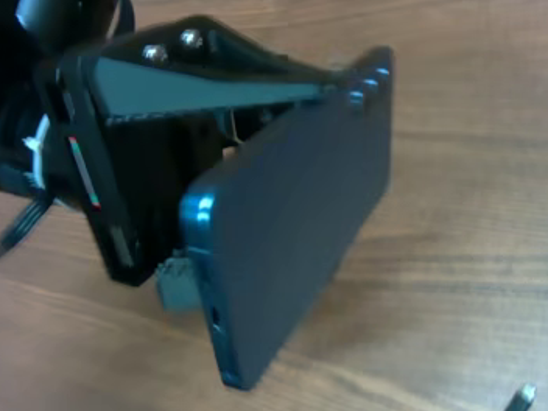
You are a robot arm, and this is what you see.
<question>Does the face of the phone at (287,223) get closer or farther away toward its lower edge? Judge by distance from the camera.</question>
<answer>farther away</answer>
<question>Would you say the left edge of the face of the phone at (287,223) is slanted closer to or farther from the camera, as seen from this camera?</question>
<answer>closer</answer>
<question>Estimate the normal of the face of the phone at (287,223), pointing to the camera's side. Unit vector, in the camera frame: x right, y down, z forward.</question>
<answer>x=0.88, y=0.15, z=-0.46</answer>
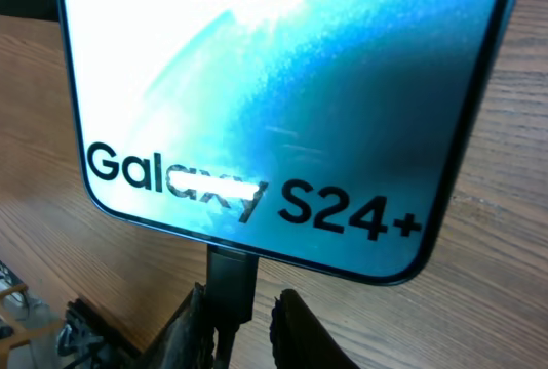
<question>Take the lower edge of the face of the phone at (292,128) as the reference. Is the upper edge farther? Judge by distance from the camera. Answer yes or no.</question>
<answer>no</answer>
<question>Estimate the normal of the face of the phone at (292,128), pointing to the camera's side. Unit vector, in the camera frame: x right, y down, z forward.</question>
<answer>x=-0.23, y=0.32, z=-0.92</answer>
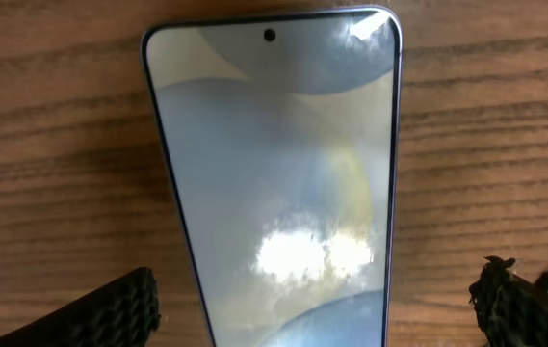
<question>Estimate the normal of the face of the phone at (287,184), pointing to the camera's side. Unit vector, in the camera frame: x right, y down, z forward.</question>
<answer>x=-0.09, y=0.35, z=-0.93</answer>
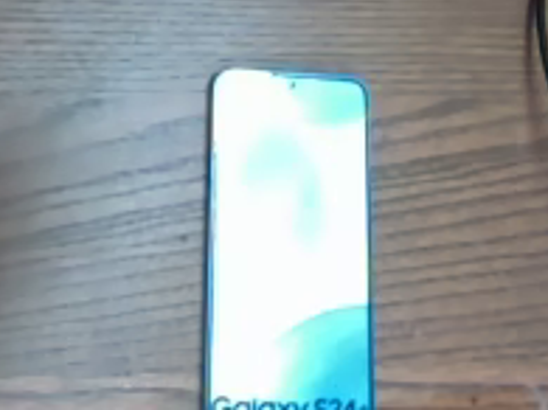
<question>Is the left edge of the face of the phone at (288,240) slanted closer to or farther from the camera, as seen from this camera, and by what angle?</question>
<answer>closer by 18°</answer>
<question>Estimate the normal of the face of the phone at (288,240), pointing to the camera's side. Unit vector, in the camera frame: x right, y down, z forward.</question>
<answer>x=0.29, y=0.04, z=-0.95</answer>
